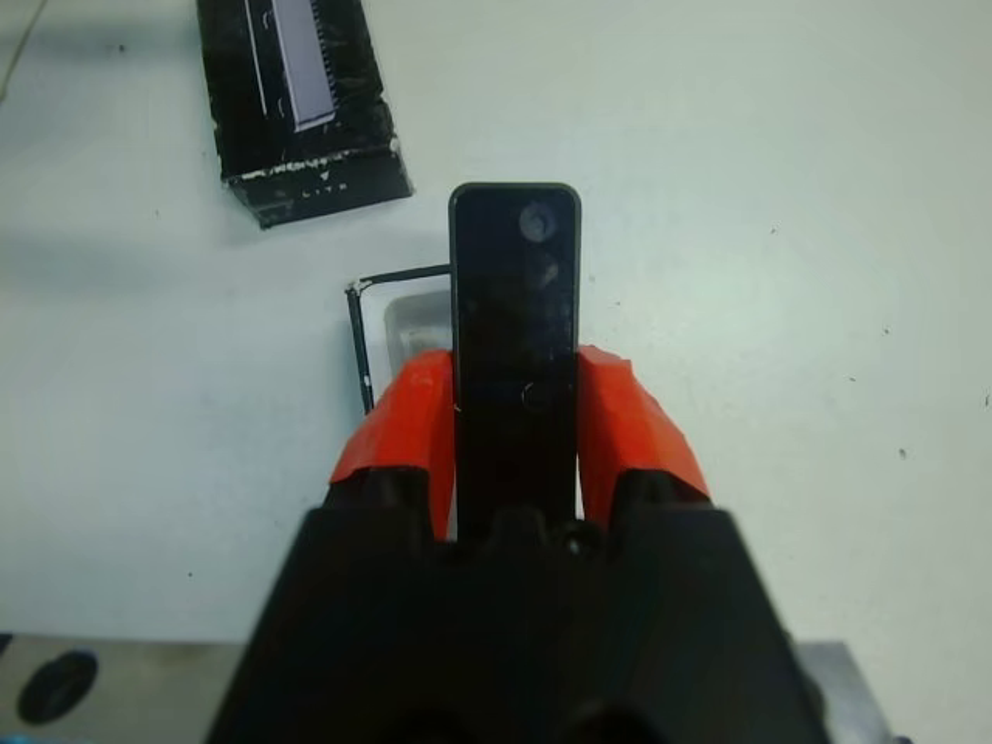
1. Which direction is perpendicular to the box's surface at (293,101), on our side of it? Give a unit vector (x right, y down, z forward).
(-0.04, -0.22, -0.97)
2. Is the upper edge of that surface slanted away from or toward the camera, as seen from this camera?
away from the camera
